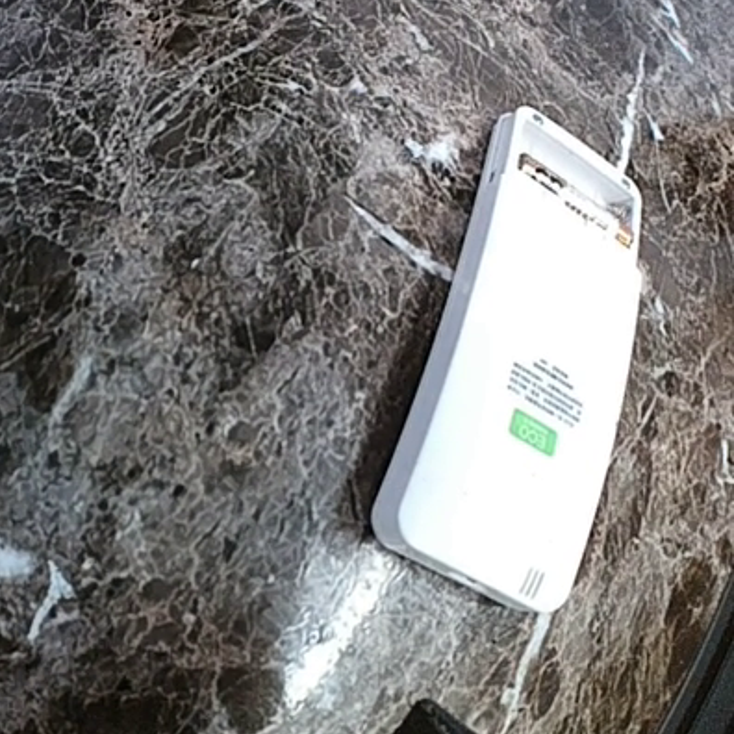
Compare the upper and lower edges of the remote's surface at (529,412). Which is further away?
The upper edge
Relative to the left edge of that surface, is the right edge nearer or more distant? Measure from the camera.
More distant
